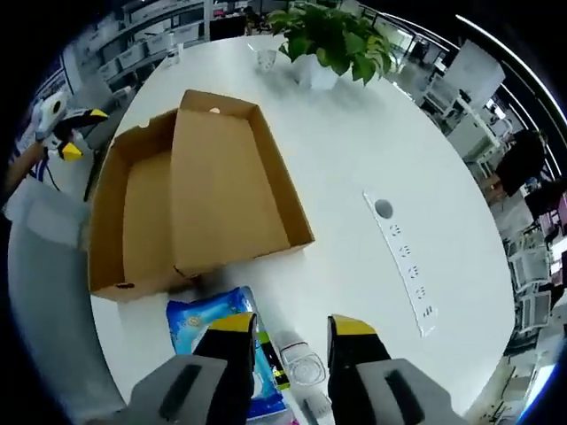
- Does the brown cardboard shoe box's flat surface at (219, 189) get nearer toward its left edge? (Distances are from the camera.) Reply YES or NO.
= YES
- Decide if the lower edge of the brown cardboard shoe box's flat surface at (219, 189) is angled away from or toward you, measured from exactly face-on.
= toward
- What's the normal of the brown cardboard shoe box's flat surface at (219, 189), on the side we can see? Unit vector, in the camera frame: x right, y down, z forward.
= x=0.58, y=-0.49, z=-0.65
